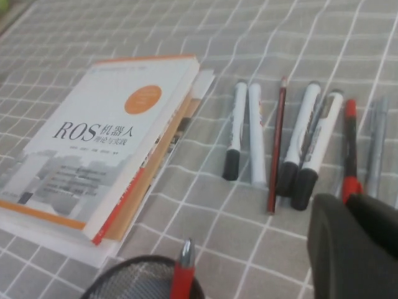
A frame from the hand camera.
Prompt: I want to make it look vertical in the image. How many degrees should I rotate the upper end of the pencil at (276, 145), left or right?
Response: Turn it left by 6°.

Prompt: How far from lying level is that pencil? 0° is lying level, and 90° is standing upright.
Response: 0°.

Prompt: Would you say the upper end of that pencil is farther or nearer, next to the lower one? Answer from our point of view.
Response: Farther.

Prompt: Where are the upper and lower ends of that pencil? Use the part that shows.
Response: (284, 76) and (269, 213)

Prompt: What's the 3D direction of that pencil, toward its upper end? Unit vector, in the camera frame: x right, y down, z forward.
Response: (0.20, -0.77, 0.61)

